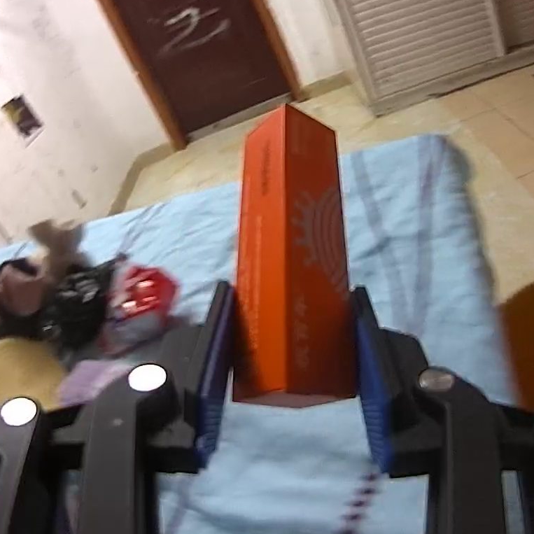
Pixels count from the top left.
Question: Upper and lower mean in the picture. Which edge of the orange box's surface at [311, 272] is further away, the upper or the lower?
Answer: The upper edge.

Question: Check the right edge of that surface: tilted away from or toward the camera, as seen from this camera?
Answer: Away from the camera.

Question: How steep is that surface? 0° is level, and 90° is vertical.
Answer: 58 deg.

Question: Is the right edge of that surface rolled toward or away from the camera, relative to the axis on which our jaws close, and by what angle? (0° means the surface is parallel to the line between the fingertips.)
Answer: 32 deg away from the camera.

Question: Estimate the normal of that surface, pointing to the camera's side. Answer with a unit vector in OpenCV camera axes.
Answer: (0.50, -0.34, -0.80)

